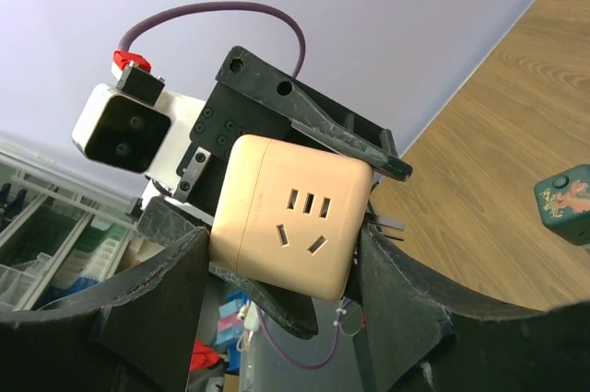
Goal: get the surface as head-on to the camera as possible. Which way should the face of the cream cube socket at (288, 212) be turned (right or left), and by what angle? Turn it 10° right
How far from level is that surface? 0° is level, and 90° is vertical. 60°
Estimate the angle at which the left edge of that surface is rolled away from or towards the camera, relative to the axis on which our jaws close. 9° away from the camera
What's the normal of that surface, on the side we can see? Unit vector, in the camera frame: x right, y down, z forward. x=-0.16, y=-0.04, z=-0.99
